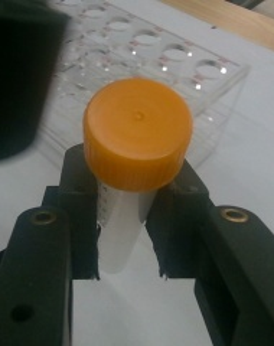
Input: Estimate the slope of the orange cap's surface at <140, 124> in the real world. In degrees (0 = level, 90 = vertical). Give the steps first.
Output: Normal (right, down, forward): (0.13, -0.32, -0.94)
Up: (0.09, -0.59, -0.80)
Result: 17°
